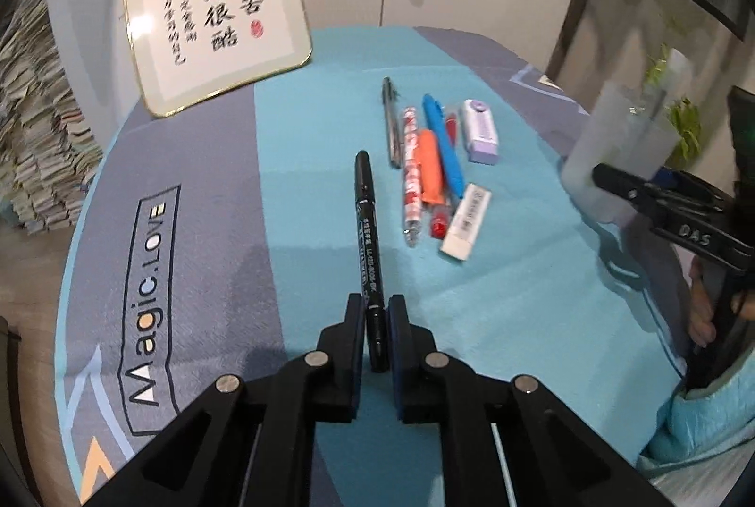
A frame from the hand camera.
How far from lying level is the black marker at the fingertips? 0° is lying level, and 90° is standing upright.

1 degree

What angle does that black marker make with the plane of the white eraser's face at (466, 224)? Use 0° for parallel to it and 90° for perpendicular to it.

4 degrees

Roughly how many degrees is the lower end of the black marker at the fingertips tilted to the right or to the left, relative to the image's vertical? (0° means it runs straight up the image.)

5 degrees right

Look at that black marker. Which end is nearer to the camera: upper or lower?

Lower

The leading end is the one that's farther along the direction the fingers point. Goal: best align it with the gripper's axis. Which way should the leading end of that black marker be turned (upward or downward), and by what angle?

Turn it 40 degrees down

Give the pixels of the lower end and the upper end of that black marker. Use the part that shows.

(380, 373) and (361, 150)

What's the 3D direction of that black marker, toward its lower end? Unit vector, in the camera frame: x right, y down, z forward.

(0.09, 0.86, -0.51)

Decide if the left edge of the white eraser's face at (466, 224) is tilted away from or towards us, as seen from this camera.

Towards

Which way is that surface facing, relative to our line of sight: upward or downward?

Up

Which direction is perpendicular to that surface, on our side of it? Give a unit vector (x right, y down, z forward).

(0.09, -0.45, -0.89)

